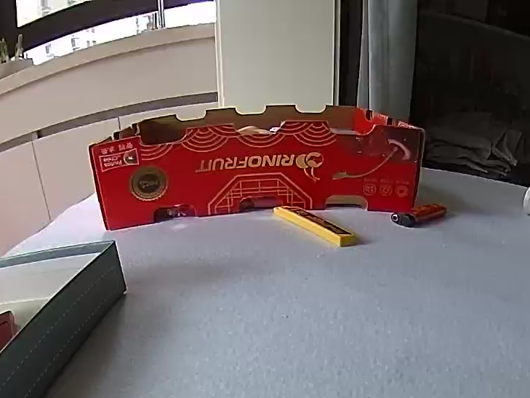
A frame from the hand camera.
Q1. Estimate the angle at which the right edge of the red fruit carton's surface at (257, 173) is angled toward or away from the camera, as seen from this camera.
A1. Away by 2°.

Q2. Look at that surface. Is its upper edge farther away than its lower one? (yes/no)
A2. No.

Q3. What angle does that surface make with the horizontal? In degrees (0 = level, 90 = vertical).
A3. 88°.

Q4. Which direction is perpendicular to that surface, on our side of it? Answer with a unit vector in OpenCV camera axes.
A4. x=0.05, y=0.29, z=-0.95

